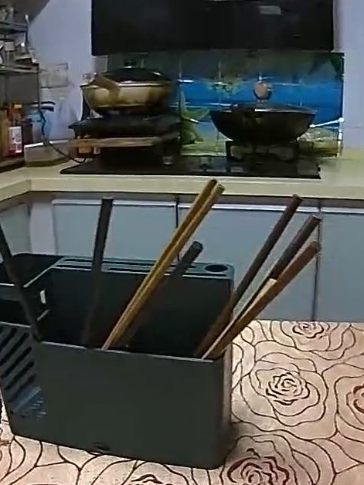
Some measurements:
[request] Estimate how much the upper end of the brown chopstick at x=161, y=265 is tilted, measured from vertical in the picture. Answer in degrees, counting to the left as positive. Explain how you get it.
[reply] Ends: upper x=218, y=181; lower x=104, y=349
Result: -34
